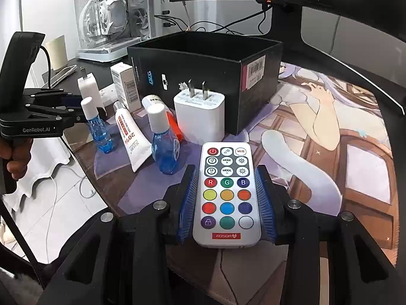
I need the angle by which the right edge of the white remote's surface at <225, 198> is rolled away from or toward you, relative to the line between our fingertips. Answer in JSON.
{"direction": "none", "degrees": 0}
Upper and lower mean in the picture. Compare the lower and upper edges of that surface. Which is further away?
upper
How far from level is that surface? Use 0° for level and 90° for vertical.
1°
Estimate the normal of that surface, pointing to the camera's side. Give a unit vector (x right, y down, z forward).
x=-0.08, y=-0.67, z=-0.74
